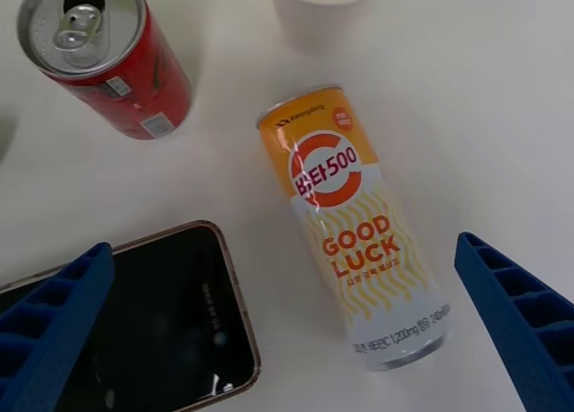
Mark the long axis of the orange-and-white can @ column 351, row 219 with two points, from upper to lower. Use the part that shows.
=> column 291, row 97 and column 419, row 358
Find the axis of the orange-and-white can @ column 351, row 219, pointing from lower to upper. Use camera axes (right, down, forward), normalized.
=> x=-0.42, y=-0.90, z=0.10
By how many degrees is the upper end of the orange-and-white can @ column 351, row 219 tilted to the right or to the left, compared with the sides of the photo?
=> left by 26 deg
